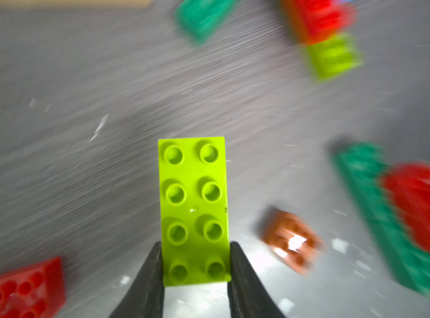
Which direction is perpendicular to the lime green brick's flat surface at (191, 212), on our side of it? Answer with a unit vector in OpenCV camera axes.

(0.16, -0.02, -0.99)

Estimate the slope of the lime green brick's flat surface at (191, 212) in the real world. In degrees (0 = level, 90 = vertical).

10 degrees

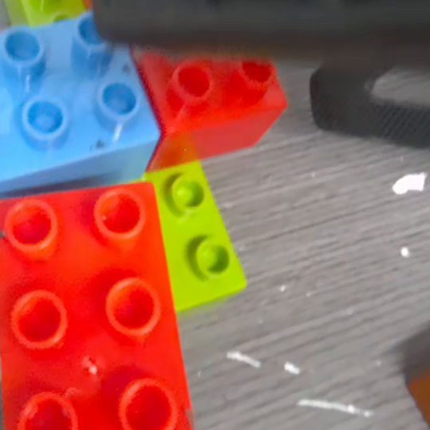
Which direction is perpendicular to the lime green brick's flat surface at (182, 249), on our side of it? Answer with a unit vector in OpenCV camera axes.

(0.35, -0.21, -0.92)

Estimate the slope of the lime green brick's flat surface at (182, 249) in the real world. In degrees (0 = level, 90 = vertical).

10 degrees

